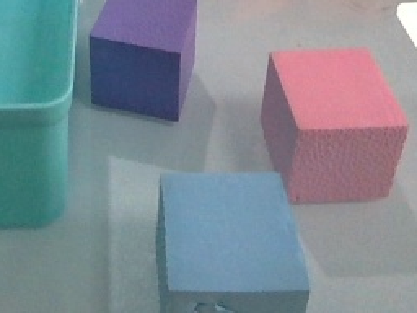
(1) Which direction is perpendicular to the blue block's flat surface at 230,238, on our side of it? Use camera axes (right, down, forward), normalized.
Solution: [0.07, -0.64, -0.77]
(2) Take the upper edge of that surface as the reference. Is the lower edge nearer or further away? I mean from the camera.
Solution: nearer
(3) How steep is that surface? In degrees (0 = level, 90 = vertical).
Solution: 1°
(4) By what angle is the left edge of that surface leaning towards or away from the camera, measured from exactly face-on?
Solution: 7° towards
